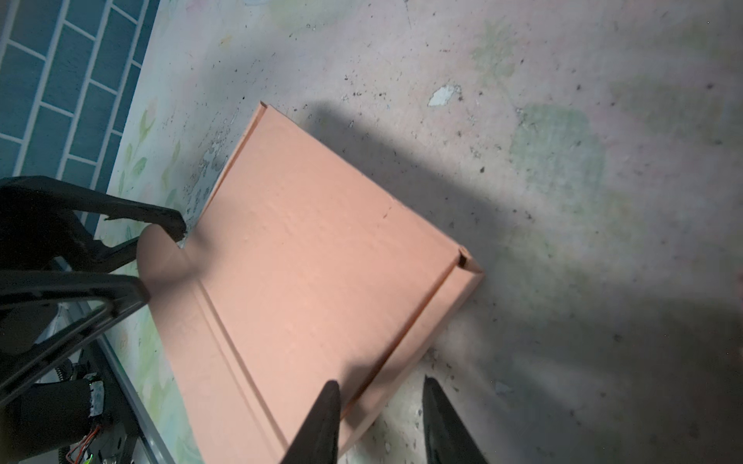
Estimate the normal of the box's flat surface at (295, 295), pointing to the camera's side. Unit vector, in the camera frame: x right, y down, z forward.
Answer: x=-0.47, y=-0.25, z=-0.85
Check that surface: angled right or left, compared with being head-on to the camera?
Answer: left
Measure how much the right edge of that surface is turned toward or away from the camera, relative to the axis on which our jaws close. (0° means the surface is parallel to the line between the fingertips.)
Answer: toward the camera by 27 degrees
